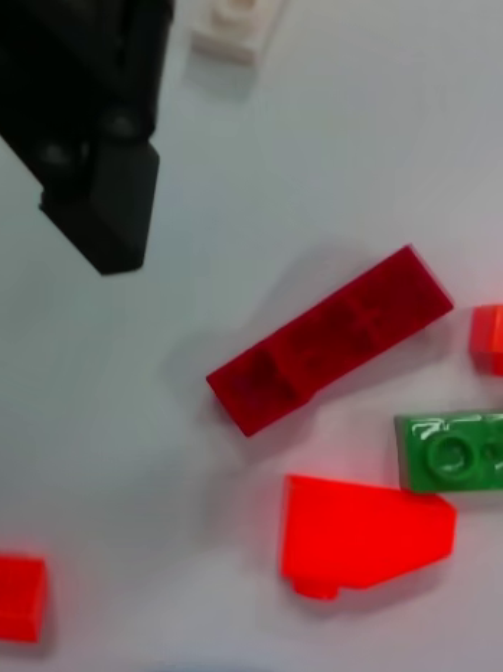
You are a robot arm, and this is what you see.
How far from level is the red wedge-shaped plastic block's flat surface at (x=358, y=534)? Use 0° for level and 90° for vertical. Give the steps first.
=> Normal (right, down, forward): [0.03, 0.00, -1.00]
Up: [0.03, -0.01, -1.00]
Result: 0 degrees
